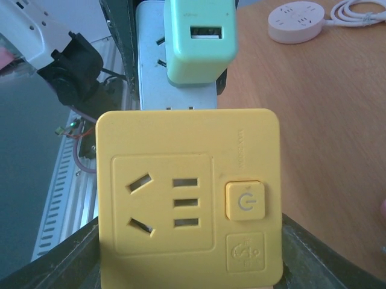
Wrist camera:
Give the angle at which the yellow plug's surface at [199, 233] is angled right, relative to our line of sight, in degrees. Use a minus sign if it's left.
8
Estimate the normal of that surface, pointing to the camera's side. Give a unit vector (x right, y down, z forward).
(0.10, -0.03, -0.99)
